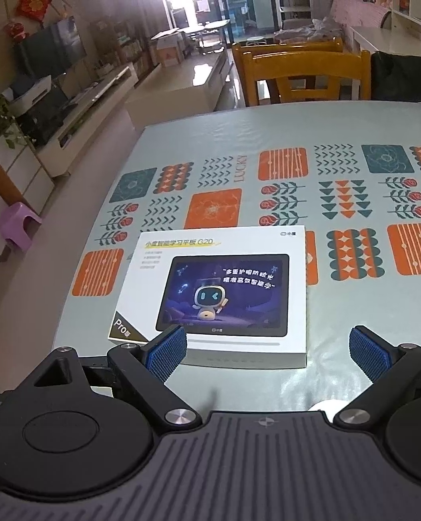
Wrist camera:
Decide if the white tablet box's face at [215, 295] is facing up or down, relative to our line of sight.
Up.
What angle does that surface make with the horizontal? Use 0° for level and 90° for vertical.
3°.
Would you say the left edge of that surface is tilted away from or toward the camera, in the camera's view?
Away from the camera.
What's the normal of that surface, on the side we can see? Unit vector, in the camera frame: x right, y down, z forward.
(-0.26, -0.52, -0.81)
